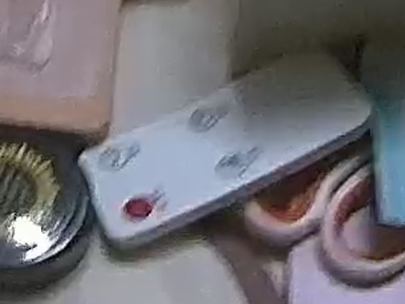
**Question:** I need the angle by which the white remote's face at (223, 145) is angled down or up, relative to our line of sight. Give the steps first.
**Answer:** Normal (right, down, forward): [-0.21, -0.58, -0.79]
Result: 37 degrees up.

